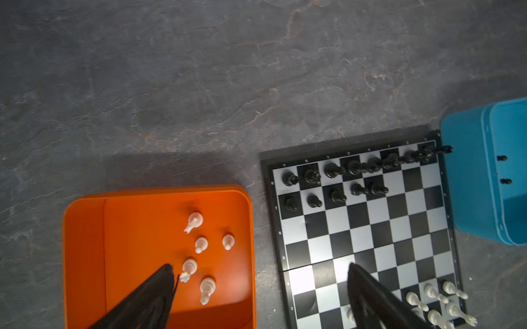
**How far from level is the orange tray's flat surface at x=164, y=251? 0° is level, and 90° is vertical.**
1 deg.

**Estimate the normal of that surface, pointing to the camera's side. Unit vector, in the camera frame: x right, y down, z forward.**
(0.12, -0.04, -0.99)

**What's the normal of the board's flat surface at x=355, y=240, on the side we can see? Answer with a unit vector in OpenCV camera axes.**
(0.14, -0.03, -0.99)

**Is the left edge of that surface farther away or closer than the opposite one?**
Closer.

